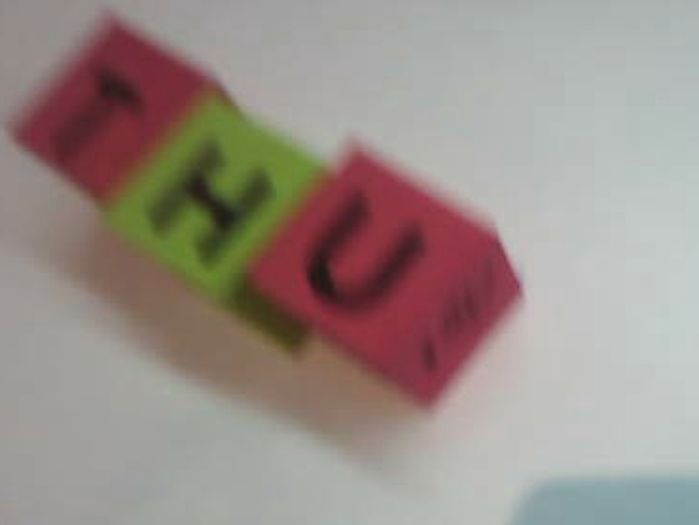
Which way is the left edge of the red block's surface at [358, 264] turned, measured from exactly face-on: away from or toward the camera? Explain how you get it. Normal (right, down, forward): x=-0.32, y=-0.47, z=-0.82
Result: away from the camera
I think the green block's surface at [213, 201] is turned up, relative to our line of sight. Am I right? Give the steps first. Normal (right, down, forward): x=-0.37, y=-0.48, z=-0.79
Result: yes
